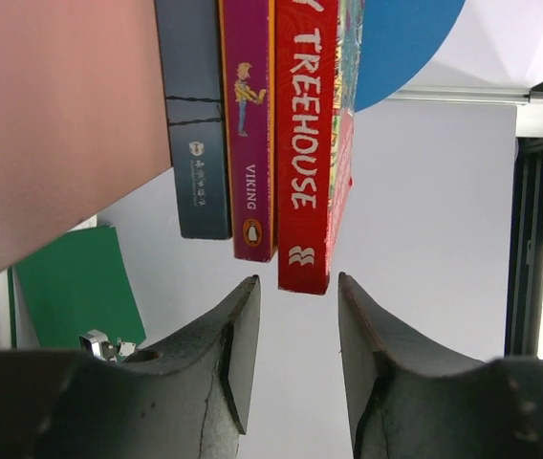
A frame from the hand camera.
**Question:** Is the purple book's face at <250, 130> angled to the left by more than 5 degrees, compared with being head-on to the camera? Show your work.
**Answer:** Normal (right, down, forward): (-0.17, 0.41, -0.89)
Result: Yes.

